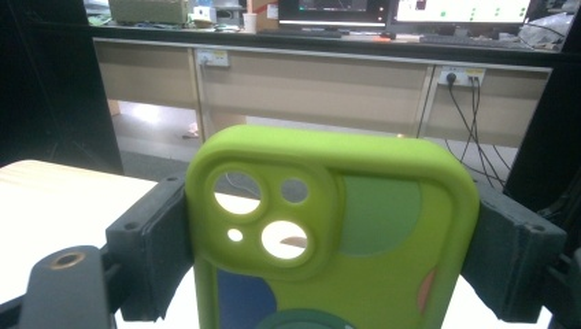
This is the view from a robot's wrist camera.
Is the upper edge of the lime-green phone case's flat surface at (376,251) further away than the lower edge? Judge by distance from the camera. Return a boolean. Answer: false
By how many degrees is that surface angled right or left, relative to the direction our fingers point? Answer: left by 5 degrees
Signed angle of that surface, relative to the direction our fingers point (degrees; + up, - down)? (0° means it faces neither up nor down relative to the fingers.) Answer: 1
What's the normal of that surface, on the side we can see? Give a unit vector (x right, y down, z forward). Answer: (-0.09, 0.29, -0.95)
